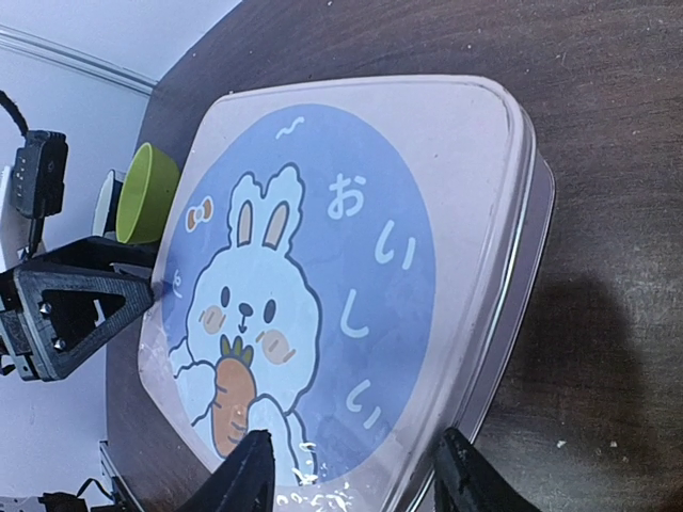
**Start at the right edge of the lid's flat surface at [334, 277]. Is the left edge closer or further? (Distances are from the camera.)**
further

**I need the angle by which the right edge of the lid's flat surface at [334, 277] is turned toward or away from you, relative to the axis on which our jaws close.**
37° toward

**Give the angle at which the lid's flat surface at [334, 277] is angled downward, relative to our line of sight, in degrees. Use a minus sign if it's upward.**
-7

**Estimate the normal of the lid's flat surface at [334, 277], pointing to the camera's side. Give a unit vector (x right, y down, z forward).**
(-0.63, -0.13, -0.77)

